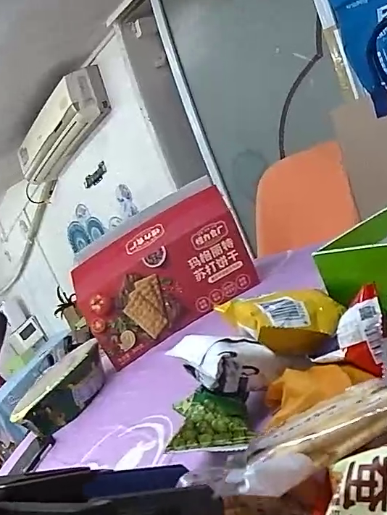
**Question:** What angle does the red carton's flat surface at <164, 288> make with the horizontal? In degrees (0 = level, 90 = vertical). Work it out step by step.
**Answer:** Normal (right, down, forward): x=0.02, y=0.08, z=-1.00
Up: x=-0.47, y=-0.88, z=-0.11
Result: 88°

